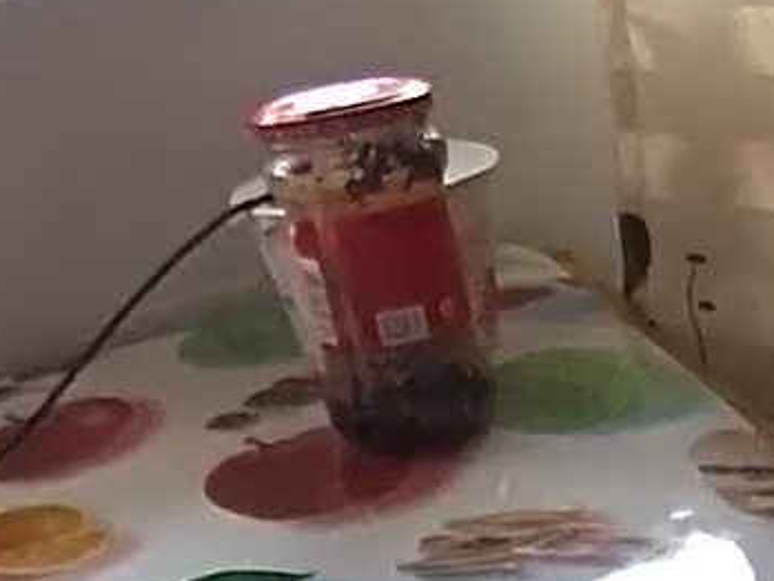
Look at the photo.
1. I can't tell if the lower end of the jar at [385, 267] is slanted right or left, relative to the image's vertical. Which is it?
right
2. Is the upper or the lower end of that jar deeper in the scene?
lower
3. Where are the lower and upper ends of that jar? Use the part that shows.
[433, 455] and [330, 83]
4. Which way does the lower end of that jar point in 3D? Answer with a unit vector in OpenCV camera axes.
[0.23, 0.93, 0.28]
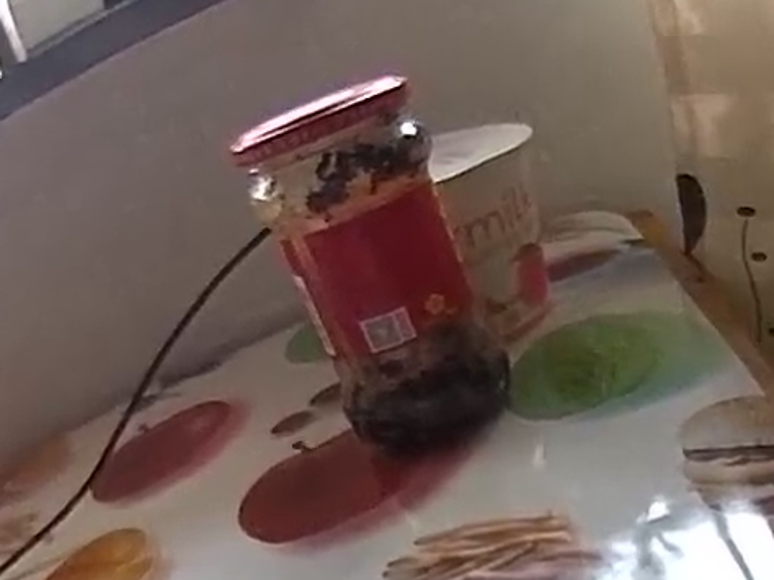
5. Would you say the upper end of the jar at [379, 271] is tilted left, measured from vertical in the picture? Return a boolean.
true
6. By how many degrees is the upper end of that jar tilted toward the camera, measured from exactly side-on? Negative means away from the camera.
14
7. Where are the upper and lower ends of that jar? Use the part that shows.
[316, 99] and [444, 444]
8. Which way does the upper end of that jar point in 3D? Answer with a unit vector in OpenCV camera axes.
[-0.34, -0.91, -0.25]
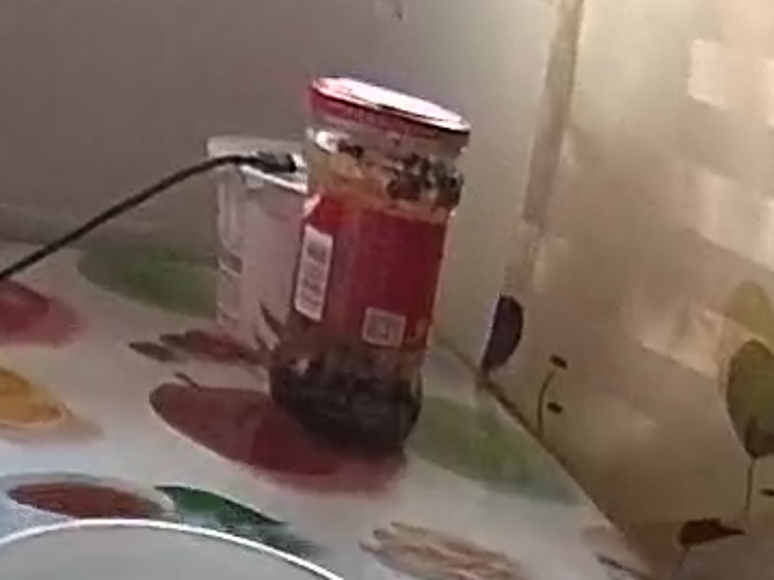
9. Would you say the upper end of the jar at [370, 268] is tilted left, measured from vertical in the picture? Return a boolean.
false
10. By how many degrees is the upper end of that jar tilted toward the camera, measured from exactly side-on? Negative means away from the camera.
12
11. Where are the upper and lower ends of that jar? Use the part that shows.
[393, 90] and [338, 445]
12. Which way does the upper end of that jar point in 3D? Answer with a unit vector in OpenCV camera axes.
[0.22, -0.95, -0.22]
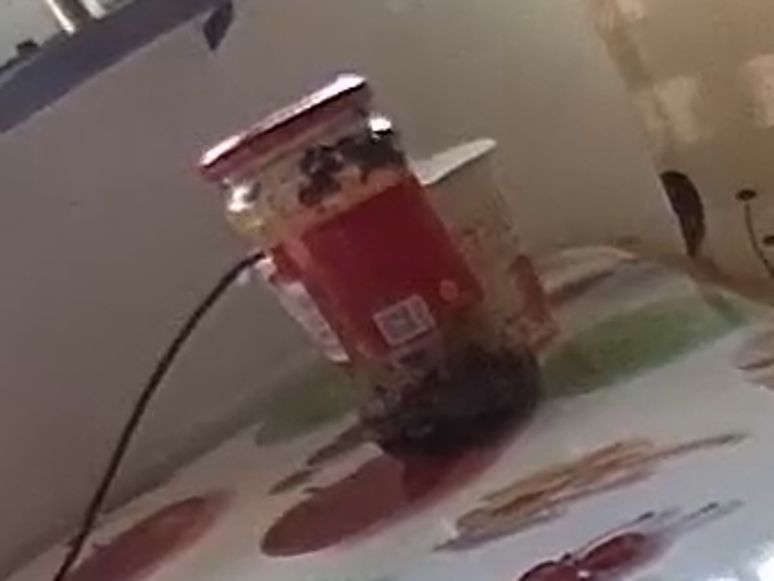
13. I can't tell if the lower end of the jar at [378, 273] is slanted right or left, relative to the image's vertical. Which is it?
right
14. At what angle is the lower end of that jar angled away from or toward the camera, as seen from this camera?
7 degrees away
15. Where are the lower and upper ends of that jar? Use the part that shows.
[484, 436] and [267, 115]
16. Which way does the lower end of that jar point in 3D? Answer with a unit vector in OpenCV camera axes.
[0.52, 0.85, 0.13]
